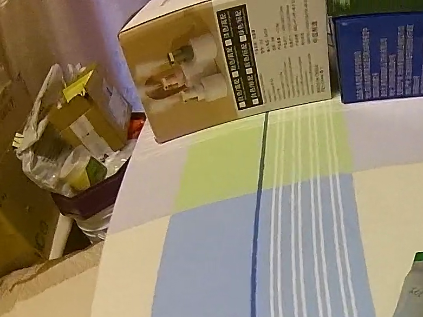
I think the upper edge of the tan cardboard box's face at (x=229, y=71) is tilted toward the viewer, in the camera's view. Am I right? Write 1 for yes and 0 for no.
1
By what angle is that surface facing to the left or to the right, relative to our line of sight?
Left by 2°.
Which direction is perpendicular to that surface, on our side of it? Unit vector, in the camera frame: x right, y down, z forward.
x=-0.03, y=0.56, z=-0.83
